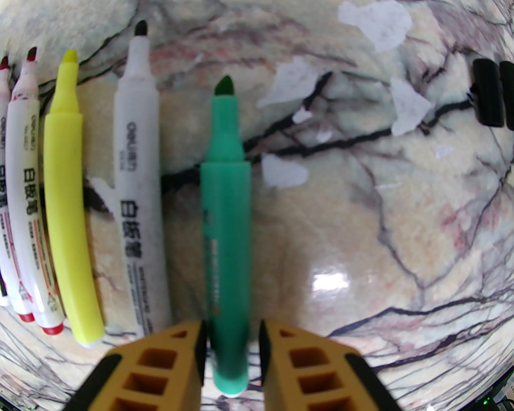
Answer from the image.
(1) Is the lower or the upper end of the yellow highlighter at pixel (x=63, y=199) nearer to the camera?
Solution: The upper end
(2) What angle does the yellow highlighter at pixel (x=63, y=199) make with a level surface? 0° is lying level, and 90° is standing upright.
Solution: 1 deg
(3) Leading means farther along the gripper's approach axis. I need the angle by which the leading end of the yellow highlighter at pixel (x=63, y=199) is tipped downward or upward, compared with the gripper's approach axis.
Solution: 73 deg upward
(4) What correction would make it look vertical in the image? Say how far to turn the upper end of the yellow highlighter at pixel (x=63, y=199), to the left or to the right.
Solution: Turn it 4 deg to the right
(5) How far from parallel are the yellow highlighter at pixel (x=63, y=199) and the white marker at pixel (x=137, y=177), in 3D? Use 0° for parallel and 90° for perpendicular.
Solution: 3 deg
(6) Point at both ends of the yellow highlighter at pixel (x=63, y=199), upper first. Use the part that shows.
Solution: (x=72, y=49) and (x=93, y=347)
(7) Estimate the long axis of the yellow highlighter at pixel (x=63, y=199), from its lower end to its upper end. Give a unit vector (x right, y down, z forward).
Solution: x=0.05, y=-0.98, z=-0.19
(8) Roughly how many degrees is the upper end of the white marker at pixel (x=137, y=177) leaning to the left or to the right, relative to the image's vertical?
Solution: 3 deg to the left
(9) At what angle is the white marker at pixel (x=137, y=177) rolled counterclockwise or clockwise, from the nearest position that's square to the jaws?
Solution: 2 deg counterclockwise
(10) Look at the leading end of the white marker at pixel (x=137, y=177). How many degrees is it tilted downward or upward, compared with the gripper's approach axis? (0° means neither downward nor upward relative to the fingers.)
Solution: 71 deg upward
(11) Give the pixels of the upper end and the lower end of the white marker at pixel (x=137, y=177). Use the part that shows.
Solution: (x=143, y=20) and (x=157, y=335)
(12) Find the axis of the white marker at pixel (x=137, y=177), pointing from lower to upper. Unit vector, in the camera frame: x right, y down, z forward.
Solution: x=-0.01, y=-0.99, z=-0.17
